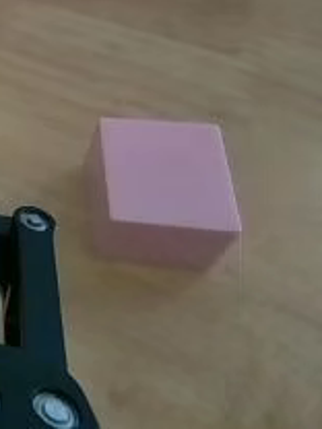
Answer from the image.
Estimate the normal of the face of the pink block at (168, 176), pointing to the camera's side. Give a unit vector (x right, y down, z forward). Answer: (0.19, -0.37, -0.91)
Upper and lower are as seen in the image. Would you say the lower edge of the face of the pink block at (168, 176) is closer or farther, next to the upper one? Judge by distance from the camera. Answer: Closer.
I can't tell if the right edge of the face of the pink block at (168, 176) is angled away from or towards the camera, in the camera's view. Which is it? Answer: Away.
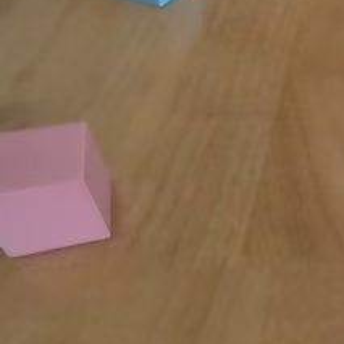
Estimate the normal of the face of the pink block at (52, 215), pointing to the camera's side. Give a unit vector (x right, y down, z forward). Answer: (0.08, 0.68, -0.73)
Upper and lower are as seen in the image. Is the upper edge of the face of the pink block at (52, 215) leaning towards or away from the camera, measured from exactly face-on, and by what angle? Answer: 46 deg towards.
